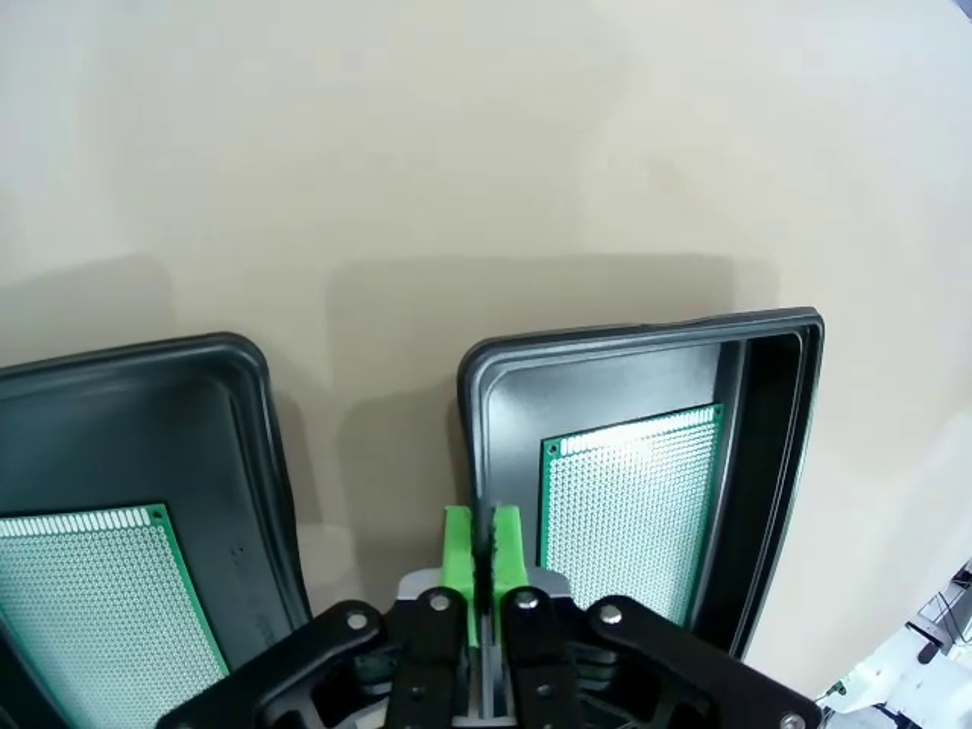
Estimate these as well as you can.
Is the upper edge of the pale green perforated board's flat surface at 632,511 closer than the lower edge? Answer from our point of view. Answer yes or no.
Yes.
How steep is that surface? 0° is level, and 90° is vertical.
2 degrees.
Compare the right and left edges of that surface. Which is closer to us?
The left edge.
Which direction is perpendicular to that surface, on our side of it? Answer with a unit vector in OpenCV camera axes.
(0.32, 0.26, -0.91)
